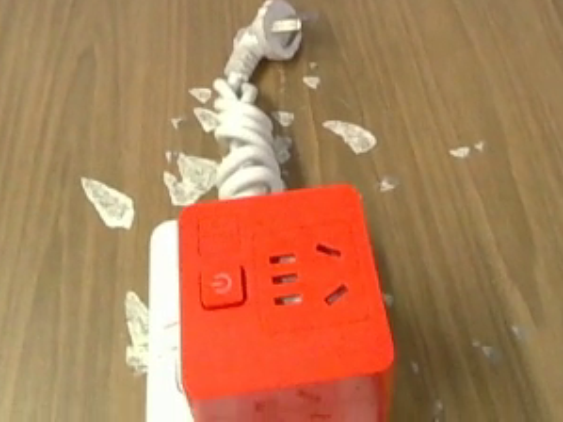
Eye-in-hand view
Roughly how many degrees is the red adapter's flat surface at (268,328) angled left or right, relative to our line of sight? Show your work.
Normal (right, down, forward): [-0.05, -0.49, -0.87]
Result: Left by 4°
